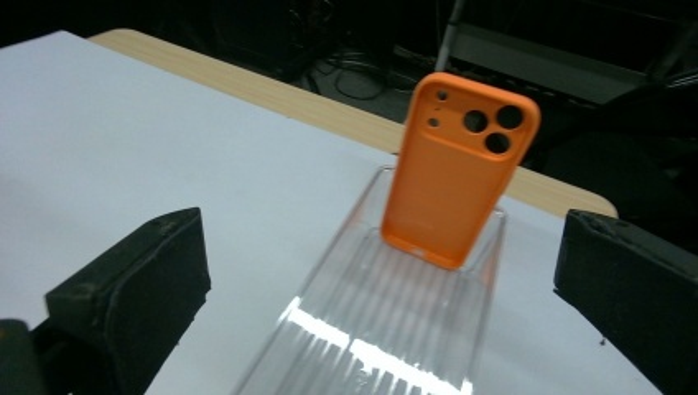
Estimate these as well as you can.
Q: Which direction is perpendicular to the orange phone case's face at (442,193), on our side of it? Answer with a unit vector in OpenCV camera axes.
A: (-0.41, 0.57, -0.71)
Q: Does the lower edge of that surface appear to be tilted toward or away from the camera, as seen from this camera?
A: away from the camera
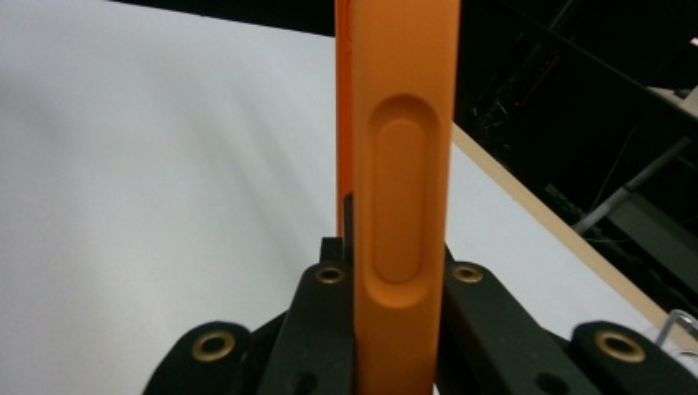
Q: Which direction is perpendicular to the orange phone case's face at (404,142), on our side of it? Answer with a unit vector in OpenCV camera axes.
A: (-0.01, 0.33, -0.94)
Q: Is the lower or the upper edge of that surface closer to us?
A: the upper edge
